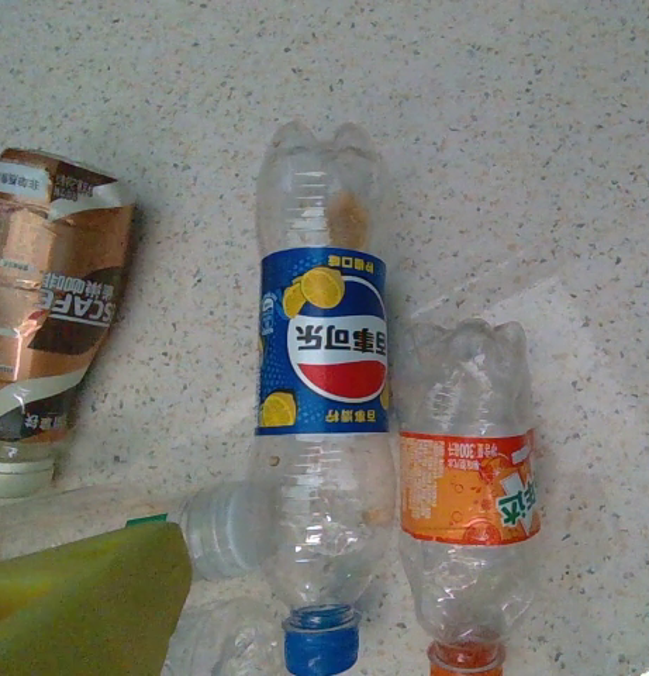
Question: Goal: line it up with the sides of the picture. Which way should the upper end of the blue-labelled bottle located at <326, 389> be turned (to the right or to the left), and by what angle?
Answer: Turn it to the right by 1°.

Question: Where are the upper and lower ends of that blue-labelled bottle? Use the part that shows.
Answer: <322, 122> and <331, 674>

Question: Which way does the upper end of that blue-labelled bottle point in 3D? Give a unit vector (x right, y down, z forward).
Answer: (-0.01, -0.99, 0.13)

